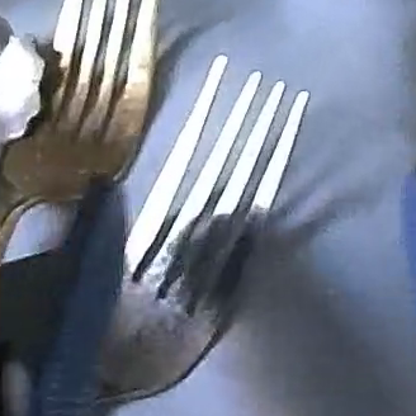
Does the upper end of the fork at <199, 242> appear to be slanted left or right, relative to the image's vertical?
Right

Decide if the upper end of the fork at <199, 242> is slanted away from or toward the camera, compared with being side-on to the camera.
Away from the camera

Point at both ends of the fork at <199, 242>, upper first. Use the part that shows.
<271, 76> and <125, 407>

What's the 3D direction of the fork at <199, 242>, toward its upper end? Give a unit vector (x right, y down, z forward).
[0.37, -0.84, 0.40]

